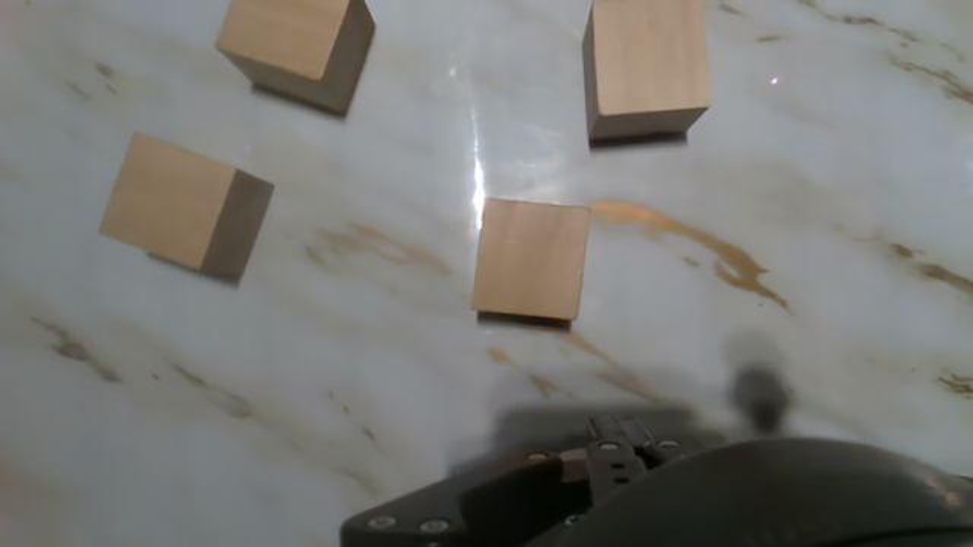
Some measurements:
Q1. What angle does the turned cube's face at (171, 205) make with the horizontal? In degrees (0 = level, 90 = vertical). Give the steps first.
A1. Normal (right, down, forward): (-0.06, -0.02, -1.00)
Up: (-0.04, -0.03, -1.00)
Result: 1 degree.

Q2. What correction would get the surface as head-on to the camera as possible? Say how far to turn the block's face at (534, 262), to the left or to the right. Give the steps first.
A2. Normal (right, down, forward): (-0.08, -0.01, -1.00)
Result: Turn it right by 1 degree.

